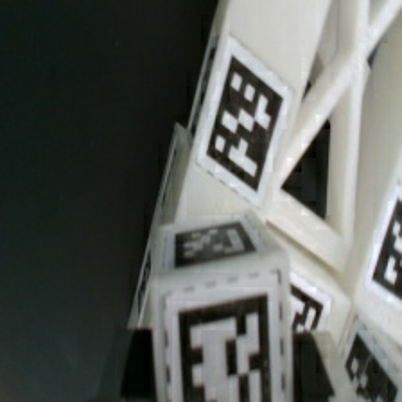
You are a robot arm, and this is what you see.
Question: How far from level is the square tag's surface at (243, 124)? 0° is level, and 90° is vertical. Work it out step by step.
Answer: Normal (right, down, forward): x=0.11, y=0.28, z=-0.95
Up: x=0.10, y=0.27, z=-0.96
Result: 1 degree.

